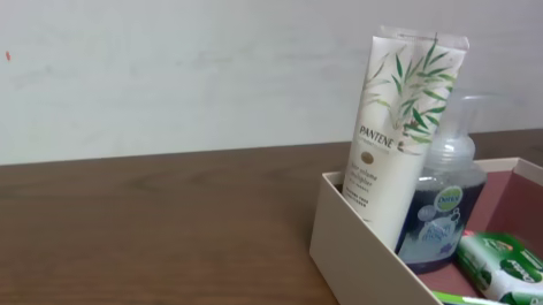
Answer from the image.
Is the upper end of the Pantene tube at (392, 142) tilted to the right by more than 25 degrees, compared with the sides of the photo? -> No
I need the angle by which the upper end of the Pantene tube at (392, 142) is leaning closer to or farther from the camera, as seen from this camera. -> Closer to the camera by 14 degrees
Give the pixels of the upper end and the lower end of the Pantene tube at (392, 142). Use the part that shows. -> (420, 26) and (368, 244)
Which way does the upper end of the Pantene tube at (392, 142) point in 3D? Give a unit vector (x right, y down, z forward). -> x=0.08, y=-0.96, z=-0.28
